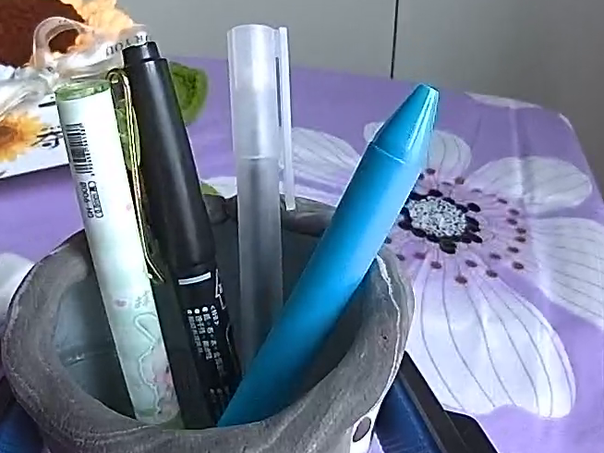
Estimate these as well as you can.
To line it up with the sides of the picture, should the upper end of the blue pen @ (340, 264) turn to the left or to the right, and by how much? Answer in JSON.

{"turn": "left", "degrees": 29}

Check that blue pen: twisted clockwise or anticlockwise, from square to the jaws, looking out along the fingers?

clockwise

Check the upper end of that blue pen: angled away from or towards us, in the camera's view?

towards

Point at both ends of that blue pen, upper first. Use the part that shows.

(430, 86) and (238, 436)

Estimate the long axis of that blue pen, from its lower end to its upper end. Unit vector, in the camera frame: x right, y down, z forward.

(0.44, -0.86, -0.28)

